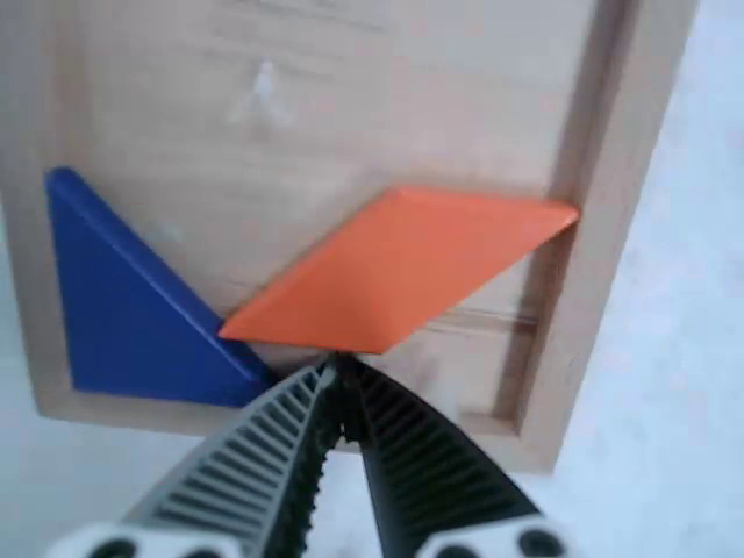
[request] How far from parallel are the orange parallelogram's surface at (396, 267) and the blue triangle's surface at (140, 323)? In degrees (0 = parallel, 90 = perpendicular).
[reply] 3 deg.
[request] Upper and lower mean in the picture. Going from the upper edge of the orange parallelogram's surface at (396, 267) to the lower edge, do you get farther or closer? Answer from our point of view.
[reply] Farther.
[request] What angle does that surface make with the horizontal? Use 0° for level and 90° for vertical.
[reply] 2 deg.
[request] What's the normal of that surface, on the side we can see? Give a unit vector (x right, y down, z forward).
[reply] [-0.03, 0.40, -0.92]
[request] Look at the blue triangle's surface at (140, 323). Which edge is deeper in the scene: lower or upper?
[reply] Lower.
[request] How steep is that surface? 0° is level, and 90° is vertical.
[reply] 2 deg.
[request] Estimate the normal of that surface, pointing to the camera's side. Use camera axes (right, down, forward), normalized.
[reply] [-0.06, 0.37, -0.93]
